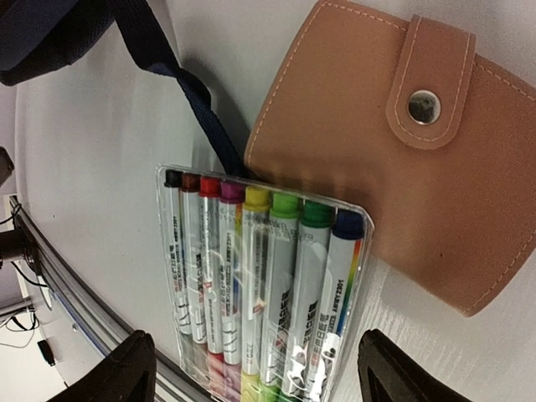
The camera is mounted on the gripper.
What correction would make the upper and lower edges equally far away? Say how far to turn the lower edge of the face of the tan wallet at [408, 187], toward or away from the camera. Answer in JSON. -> {"turn": "toward", "degrees": 8}
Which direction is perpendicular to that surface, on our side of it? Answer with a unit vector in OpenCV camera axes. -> [-0.56, 0.17, -0.81]
